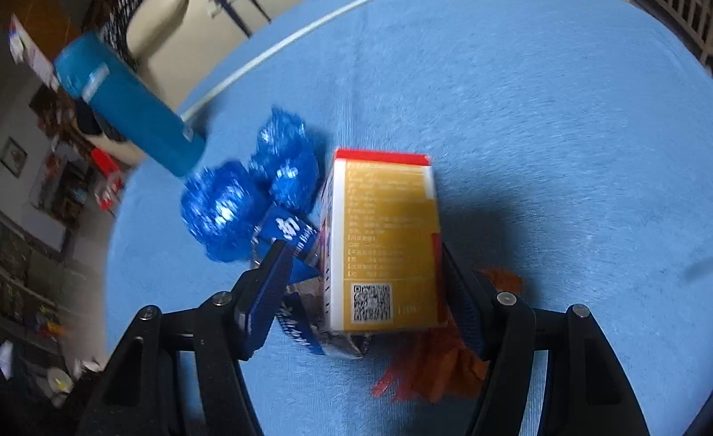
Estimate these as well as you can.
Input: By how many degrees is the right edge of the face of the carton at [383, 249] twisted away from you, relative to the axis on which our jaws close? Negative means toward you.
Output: 8
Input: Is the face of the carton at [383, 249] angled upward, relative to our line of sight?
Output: yes
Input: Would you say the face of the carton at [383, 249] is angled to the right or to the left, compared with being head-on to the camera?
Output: right
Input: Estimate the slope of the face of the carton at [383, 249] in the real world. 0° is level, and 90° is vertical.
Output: 29 degrees
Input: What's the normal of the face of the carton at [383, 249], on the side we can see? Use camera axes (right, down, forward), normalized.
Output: (0.12, -0.35, -0.93)
